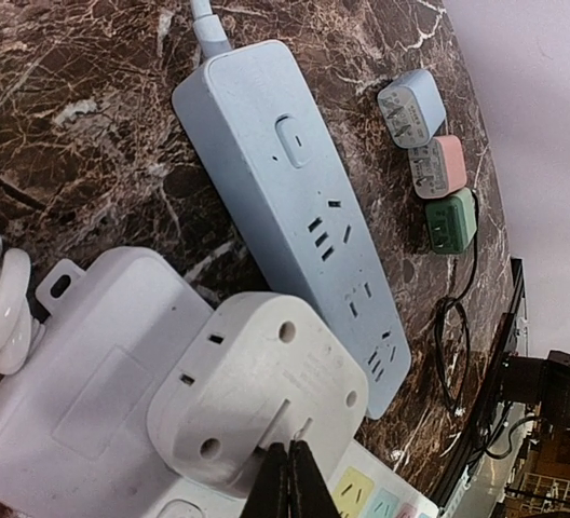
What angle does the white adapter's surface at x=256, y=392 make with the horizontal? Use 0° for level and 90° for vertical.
3 degrees
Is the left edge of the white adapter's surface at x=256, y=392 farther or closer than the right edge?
closer
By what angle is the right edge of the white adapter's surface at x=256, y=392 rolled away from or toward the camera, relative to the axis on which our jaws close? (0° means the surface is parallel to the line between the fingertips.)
41 degrees away from the camera
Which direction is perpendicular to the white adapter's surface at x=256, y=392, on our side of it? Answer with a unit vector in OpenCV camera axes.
[0.65, 0.01, -0.76]
